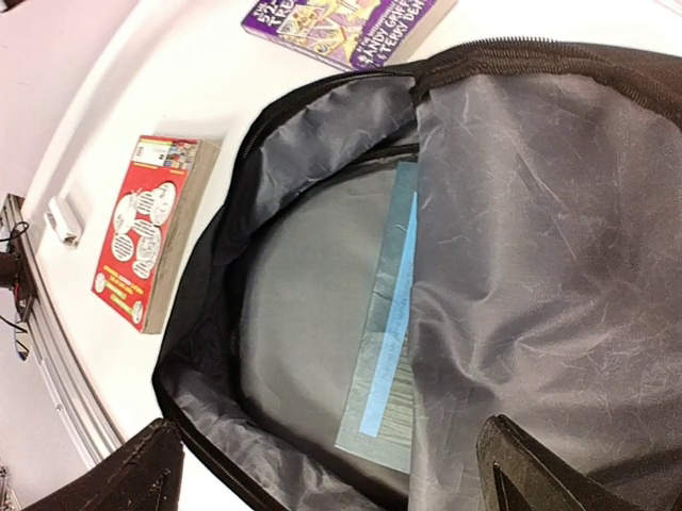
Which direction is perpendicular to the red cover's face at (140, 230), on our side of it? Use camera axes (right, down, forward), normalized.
(-0.39, -0.16, -0.91)
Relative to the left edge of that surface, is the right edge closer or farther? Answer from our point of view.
Closer.
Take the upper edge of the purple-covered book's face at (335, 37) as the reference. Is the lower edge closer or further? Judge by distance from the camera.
Closer.
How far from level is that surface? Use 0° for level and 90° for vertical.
1 degree.
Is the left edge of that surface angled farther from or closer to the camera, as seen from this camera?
Farther.
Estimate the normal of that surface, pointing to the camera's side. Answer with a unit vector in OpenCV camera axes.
(-0.37, -0.13, -0.92)
